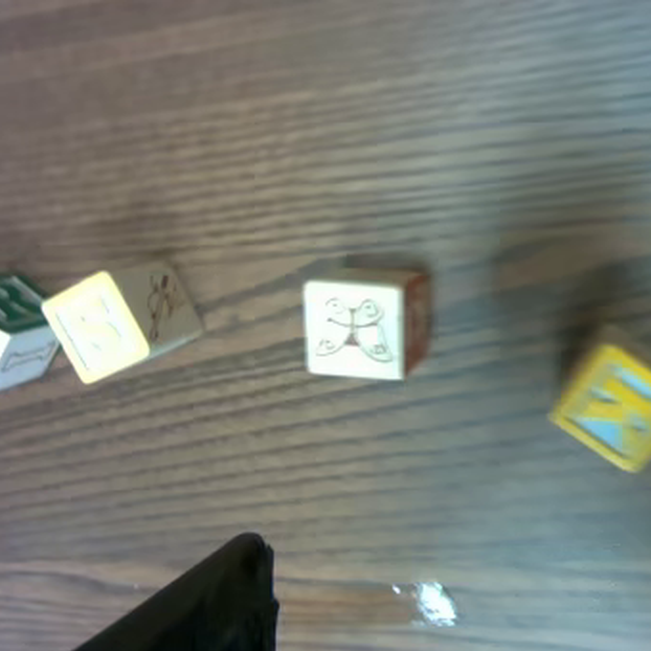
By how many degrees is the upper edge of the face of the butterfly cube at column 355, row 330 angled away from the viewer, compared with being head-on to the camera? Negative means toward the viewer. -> -11
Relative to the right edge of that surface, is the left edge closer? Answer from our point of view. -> no
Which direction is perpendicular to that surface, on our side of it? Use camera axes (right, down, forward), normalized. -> (-0.39, 0.17, -0.91)
